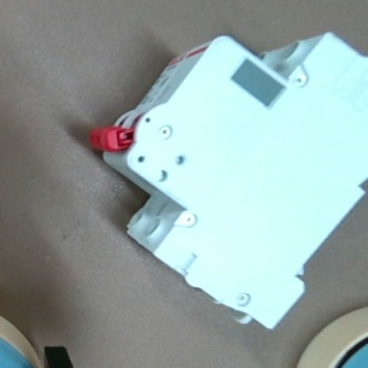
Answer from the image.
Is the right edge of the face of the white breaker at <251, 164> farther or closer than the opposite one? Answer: Farther
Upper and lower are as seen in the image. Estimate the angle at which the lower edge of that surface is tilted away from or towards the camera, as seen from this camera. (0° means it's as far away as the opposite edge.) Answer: 4° away from the camera
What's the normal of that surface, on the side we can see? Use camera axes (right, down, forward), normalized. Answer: x=0.34, y=0.09, z=-0.94
